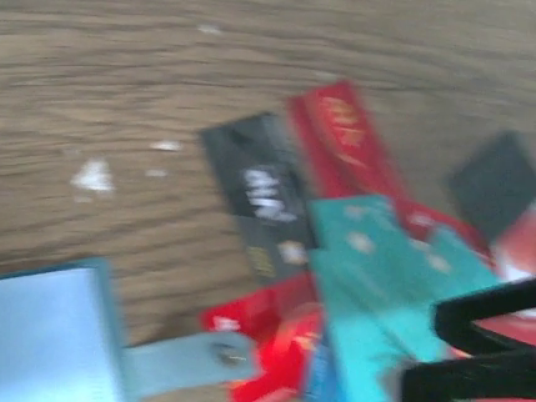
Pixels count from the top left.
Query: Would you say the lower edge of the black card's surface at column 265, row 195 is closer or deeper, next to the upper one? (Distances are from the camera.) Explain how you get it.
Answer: Normal (right, down, forward): (0.55, -0.30, -0.78)
Result: closer
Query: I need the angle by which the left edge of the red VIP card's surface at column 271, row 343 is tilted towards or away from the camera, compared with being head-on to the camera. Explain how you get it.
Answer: Normal (right, down, forward): (0.55, -0.30, -0.78)
Result: 34 degrees towards the camera
